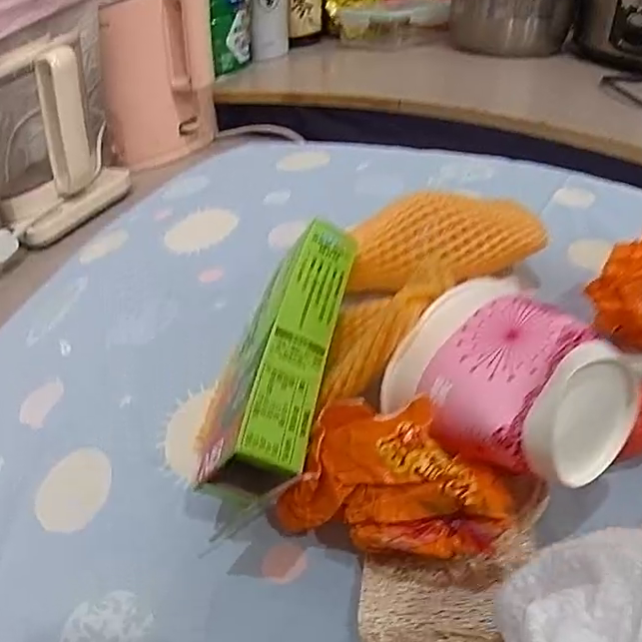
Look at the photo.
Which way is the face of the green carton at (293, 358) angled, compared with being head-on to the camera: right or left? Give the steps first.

Normal (right, down, forward): [0.41, -0.64, -0.65]
Result: Right

